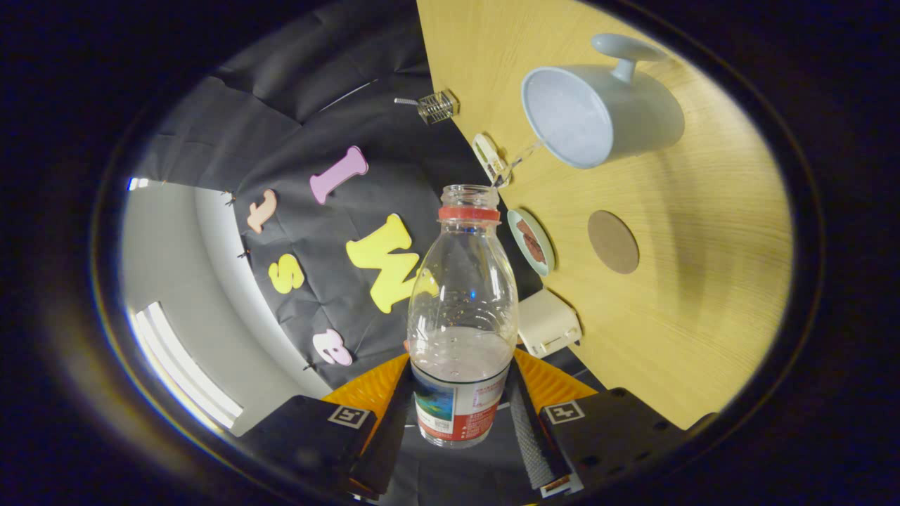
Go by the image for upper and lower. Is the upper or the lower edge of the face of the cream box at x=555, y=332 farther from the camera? The lower edge.
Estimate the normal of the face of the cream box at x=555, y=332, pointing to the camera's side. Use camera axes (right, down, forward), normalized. x=-0.06, y=0.11, z=-0.99
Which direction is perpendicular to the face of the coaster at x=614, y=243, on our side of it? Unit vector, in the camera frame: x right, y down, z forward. x=-0.88, y=0.47, z=0.08
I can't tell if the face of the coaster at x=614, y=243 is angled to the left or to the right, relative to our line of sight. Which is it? To the left.
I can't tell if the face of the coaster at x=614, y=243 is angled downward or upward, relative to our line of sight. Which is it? Downward.
